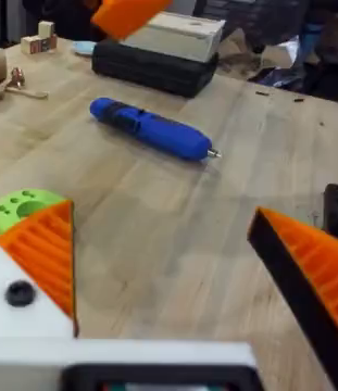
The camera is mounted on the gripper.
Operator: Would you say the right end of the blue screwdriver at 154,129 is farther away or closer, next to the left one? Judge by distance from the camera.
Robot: Closer
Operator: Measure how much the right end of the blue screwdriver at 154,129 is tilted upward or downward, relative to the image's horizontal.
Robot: Down by 21°
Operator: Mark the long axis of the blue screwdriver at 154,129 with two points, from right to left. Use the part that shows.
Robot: 221,155 and 91,104
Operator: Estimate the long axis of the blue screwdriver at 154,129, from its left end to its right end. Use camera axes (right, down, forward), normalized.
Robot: (0.83, 0.42, -0.36)
